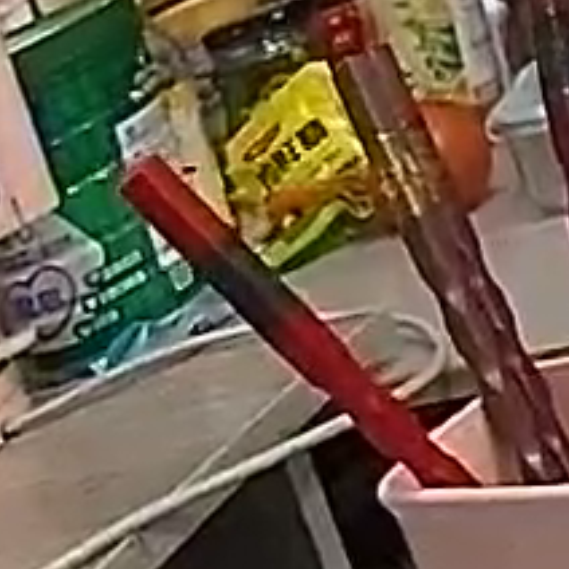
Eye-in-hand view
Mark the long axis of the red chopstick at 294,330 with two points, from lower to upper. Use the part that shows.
461,497 and 131,163
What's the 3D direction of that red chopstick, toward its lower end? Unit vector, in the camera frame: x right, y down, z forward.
(0.69, 0.69, 0.23)
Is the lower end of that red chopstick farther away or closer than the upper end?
farther away
